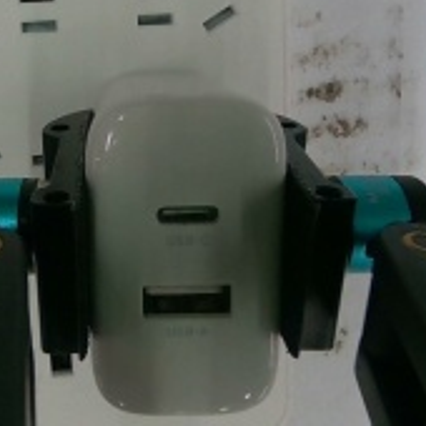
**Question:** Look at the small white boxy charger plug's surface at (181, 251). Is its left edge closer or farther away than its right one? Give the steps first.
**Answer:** Normal (right, down, forward): (0.19, 0.32, -0.93)
Result: closer

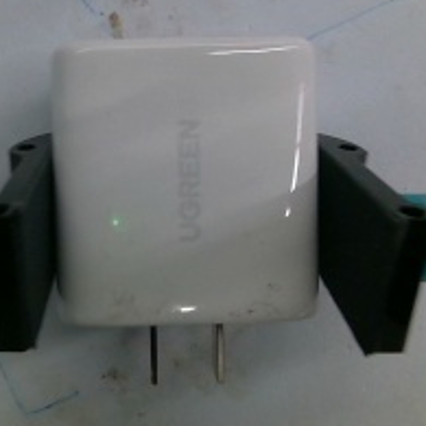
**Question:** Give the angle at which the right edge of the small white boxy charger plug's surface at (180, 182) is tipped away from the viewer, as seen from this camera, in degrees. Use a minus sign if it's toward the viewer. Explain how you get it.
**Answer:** Normal (right, down, forward): (0.15, 0.14, -0.98)
Result: 5

